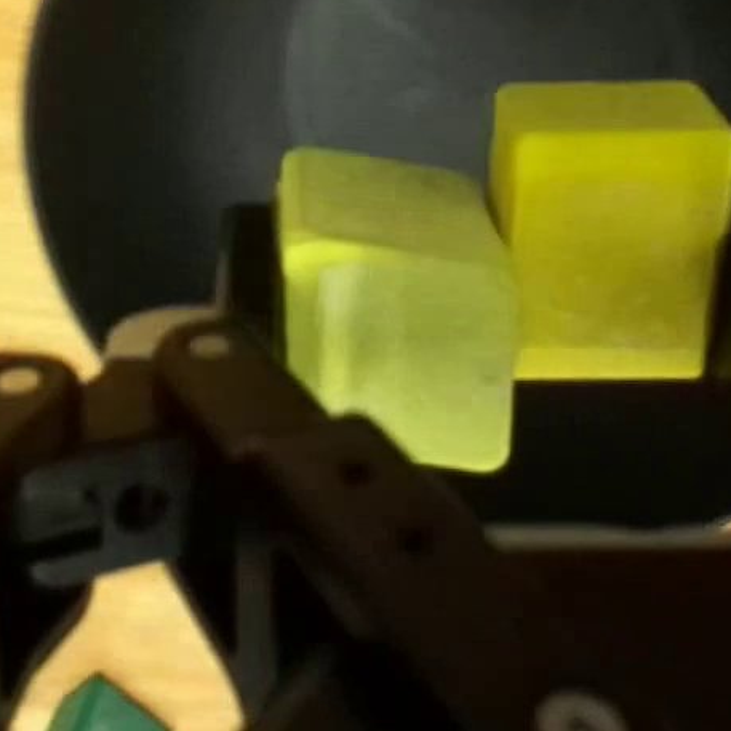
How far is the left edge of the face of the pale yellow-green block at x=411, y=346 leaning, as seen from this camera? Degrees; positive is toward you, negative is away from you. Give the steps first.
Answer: Normal (right, down, forward): [0.17, 0.44, -0.88]
Result: 13
